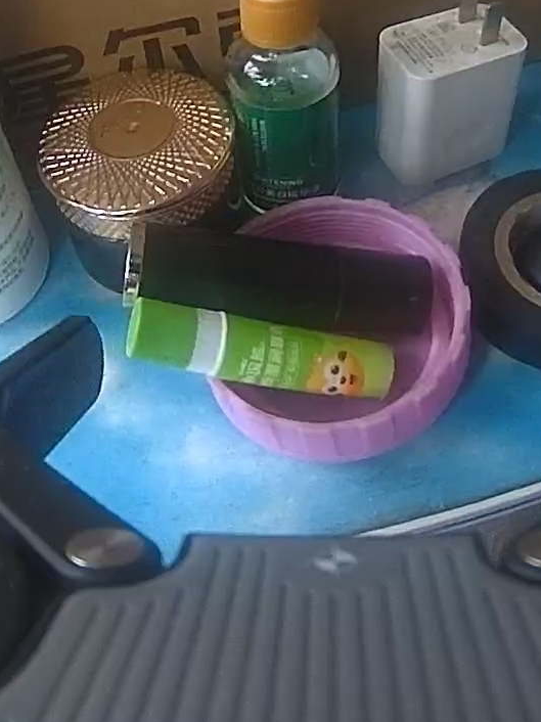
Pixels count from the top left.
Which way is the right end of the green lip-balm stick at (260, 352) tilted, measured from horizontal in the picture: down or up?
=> down
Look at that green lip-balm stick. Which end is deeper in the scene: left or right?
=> right
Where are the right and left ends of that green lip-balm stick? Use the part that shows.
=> (393, 375) and (128, 325)
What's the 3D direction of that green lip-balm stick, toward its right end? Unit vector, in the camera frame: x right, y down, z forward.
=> x=0.95, y=0.17, z=0.28
